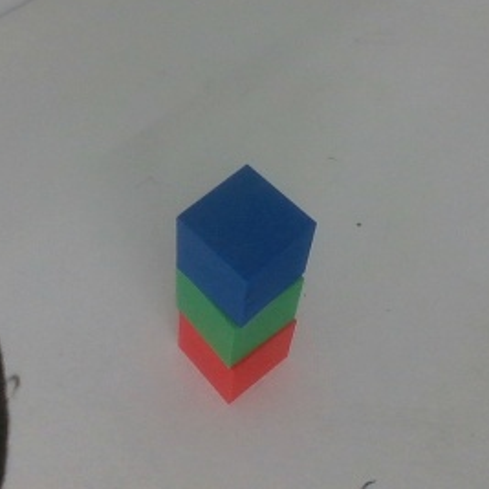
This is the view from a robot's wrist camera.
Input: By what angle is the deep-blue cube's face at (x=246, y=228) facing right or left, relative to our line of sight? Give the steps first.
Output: Normal (right, down, forward): x=0.03, y=-0.43, z=-0.90
Result: Right by 2°
